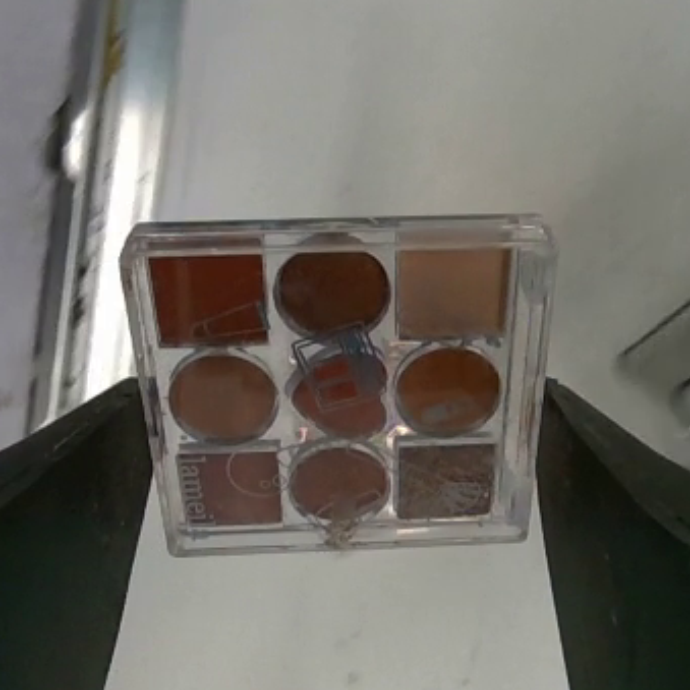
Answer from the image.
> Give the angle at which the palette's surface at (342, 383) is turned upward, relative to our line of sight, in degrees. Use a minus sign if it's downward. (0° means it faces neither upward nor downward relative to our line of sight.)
-28
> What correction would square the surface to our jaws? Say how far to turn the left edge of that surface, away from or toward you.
turn it away from me by 4°
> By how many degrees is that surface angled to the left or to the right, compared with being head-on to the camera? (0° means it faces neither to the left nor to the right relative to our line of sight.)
to the right by 1°
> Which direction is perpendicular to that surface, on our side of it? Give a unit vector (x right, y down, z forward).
[0.02, 0.42, -0.91]
